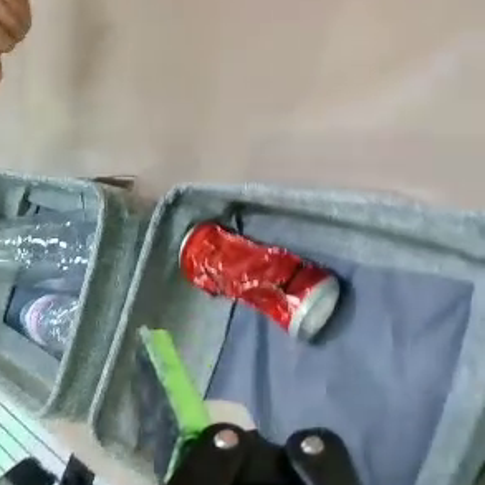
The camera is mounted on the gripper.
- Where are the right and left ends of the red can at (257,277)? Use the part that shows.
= (332,311) and (182,244)
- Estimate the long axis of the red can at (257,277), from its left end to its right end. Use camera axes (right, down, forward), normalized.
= x=0.76, y=0.30, z=-0.57
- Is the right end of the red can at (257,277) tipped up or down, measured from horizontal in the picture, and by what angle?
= 24 degrees down.
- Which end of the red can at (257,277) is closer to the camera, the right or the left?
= The right end.
